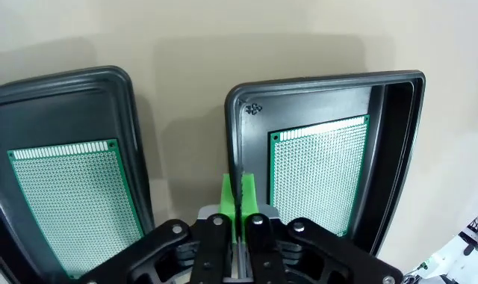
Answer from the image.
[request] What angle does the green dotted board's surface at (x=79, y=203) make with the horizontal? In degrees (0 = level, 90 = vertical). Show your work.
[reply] Normal (right, down, forward): (0.28, 0.41, -0.87)
Up: (0.29, 0.39, -0.88)
Result: 1 deg
